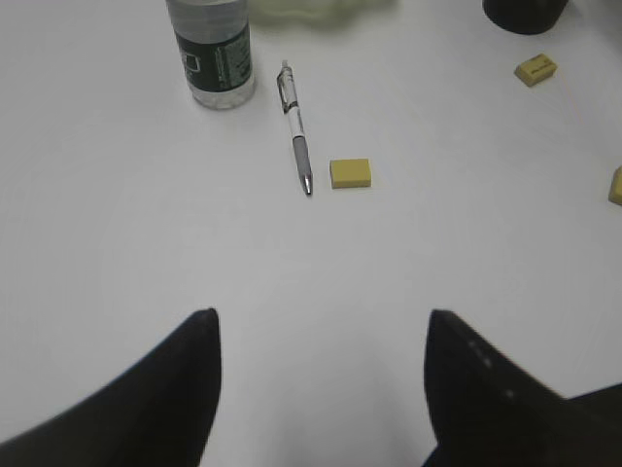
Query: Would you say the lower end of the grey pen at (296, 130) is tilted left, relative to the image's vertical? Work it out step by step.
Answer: Ends: lower (310, 195); upper (281, 61)
Result: No.
